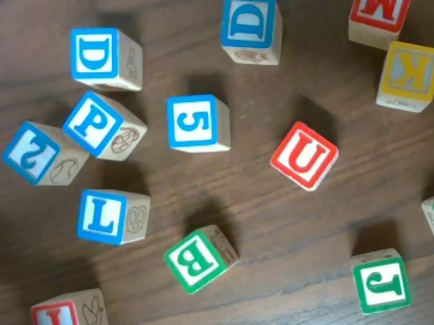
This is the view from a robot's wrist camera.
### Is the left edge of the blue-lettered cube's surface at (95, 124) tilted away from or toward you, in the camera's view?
away

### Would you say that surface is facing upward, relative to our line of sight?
yes

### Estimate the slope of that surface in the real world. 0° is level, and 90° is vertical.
0 degrees

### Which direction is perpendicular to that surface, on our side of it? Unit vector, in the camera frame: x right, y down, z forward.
[-0.31, -0.08, -0.95]

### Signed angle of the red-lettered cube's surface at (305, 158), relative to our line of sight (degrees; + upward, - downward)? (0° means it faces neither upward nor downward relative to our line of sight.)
5

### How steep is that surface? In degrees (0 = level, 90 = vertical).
0 degrees

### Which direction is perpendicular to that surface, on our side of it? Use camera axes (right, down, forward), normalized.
[-0.31, -0.07, -0.95]

